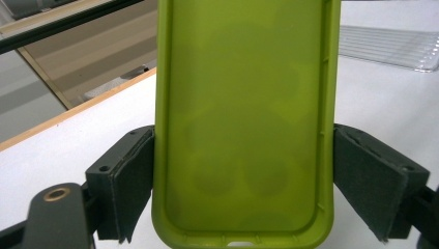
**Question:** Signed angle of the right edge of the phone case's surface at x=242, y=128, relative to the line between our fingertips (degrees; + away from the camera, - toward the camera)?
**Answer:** 0

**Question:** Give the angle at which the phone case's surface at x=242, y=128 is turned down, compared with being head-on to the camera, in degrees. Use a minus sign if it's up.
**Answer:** -1

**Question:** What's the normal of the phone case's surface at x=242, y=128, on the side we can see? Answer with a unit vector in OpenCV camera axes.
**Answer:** (0.00, -0.04, -1.00)

